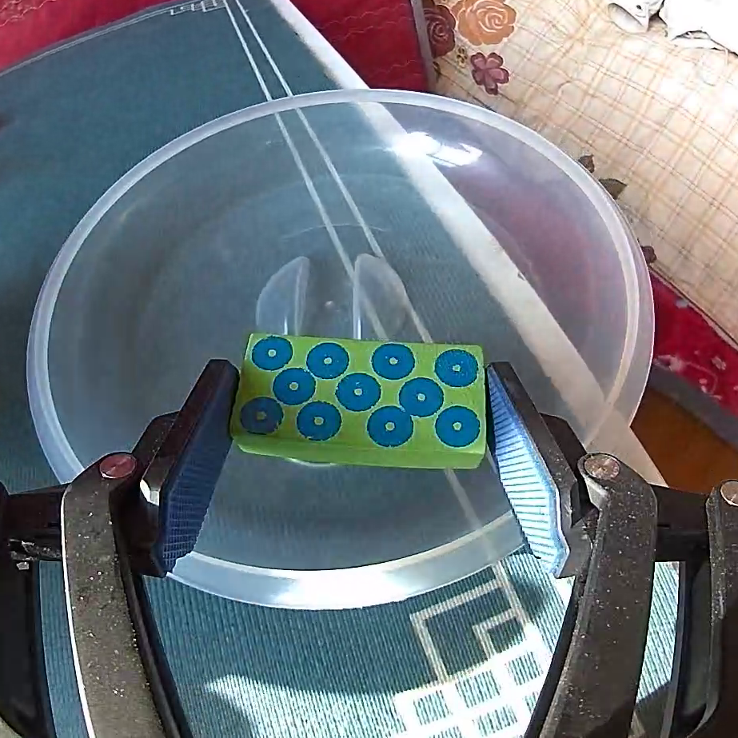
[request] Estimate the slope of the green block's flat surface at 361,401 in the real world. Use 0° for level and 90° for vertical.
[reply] 7 degrees
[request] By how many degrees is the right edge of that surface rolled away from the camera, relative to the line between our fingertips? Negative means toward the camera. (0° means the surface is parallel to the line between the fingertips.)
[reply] -2
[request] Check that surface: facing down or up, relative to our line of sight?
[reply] Up
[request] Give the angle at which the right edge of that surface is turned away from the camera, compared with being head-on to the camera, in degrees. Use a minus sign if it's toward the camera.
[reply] -2
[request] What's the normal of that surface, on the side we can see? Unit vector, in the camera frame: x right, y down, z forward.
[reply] (-0.02, -0.41, -0.91)
